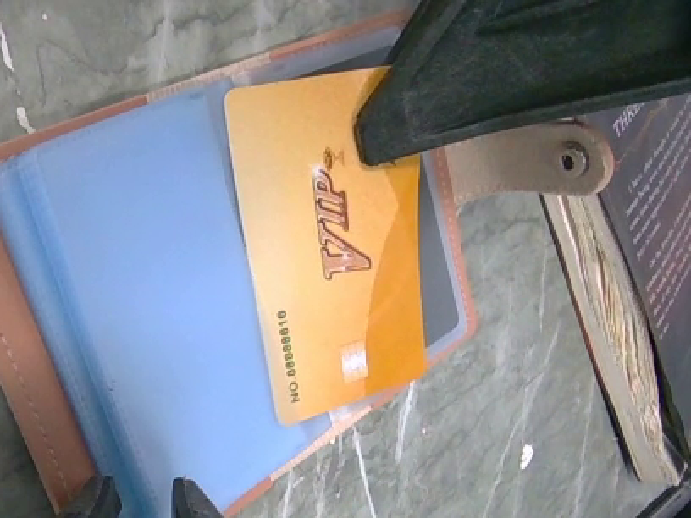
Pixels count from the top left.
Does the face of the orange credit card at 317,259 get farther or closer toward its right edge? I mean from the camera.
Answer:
Farther.
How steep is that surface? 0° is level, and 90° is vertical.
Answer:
5°.
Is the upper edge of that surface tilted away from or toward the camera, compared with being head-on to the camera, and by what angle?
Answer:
1° away from the camera.
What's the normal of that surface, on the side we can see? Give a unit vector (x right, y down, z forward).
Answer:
[0.70, -0.01, -0.72]
